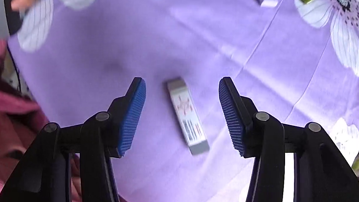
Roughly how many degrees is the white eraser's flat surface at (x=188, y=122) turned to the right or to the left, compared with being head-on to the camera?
4 degrees right
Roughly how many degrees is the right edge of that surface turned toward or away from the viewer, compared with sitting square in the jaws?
2 degrees away
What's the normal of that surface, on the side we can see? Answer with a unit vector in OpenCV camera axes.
x=0.01, y=-0.10, z=-0.99
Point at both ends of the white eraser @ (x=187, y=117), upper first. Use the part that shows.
(x=174, y=80) and (x=201, y=153)
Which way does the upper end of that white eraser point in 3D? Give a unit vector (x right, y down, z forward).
x=-0.32, y=-0.94, z=0.10
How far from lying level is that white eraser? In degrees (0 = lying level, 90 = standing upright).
1 degree
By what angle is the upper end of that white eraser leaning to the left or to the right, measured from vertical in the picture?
20 degrees left
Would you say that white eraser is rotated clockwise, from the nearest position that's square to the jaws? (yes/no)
No
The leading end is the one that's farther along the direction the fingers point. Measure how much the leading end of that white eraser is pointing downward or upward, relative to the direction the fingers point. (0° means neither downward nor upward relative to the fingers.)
49 degrees up
